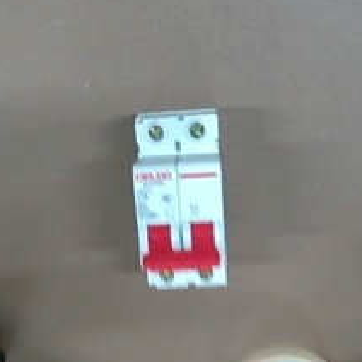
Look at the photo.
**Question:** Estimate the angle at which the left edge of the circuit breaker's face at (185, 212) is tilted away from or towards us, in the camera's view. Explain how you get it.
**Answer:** Normal (right, down, forward): [-0.05, 0.04, -1.00]
Result: Away by 2 degrees

